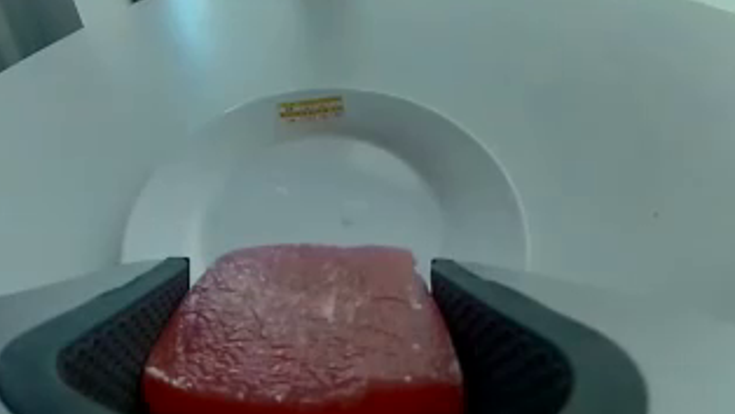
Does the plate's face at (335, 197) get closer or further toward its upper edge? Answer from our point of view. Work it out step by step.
Normal (right, down, forward): [0.02, -0.55, -0.83]
Result: Further
